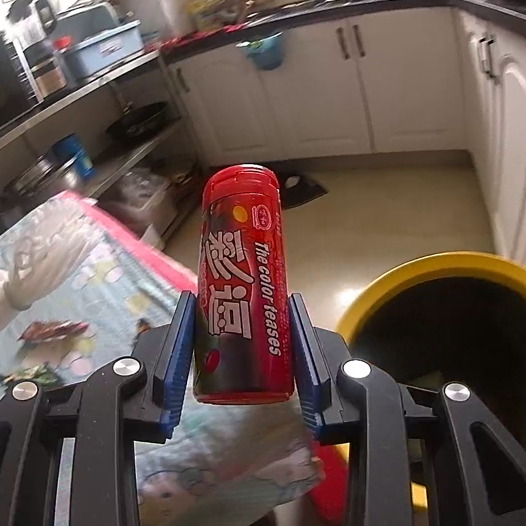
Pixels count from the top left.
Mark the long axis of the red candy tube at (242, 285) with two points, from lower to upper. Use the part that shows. (247, 405) and (238, 164)
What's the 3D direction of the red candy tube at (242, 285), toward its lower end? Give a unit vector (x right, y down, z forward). [0.06, 0.88, -0.47]
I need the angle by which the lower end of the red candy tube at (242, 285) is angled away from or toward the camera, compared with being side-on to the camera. 28° toward
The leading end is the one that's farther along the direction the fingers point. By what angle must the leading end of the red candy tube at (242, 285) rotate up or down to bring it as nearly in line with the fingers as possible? turn it 40° down
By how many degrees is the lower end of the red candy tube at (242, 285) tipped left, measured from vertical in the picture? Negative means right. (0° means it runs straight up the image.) -2
